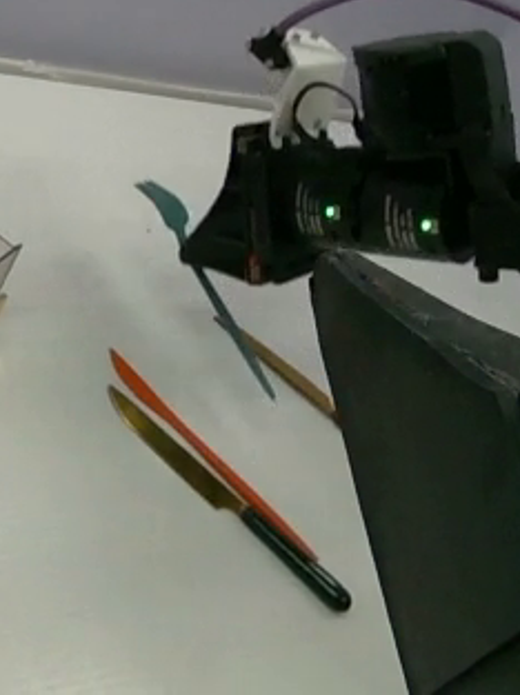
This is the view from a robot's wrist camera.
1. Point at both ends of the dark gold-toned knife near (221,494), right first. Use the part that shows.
(350,606) and (105,393)
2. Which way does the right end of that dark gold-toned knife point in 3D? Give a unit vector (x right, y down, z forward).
(0.78, 0.62, -0.03)
